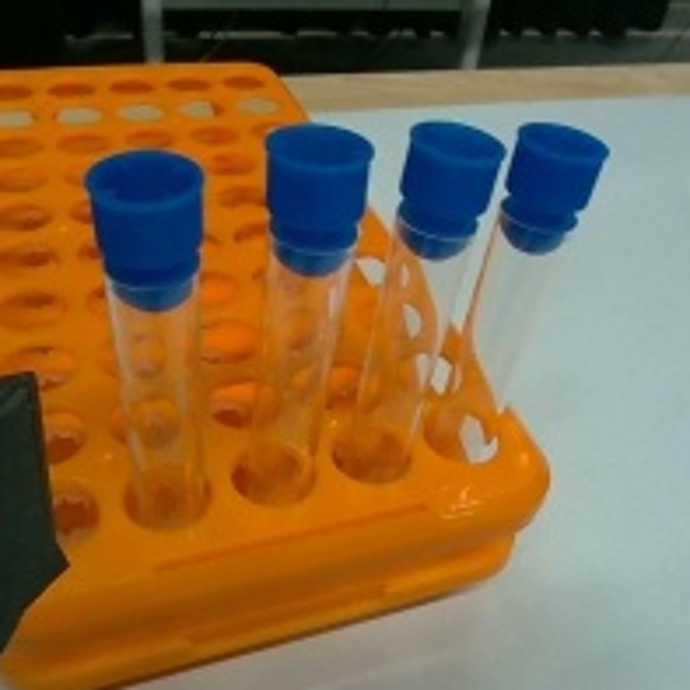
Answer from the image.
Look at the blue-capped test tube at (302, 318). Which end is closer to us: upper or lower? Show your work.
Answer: Ends: lower (274, 504); upper (330, 126)
Axis, upper to lower (right, down, forward): [-0.15, 0.72, 0.68]
Result: The upper end.
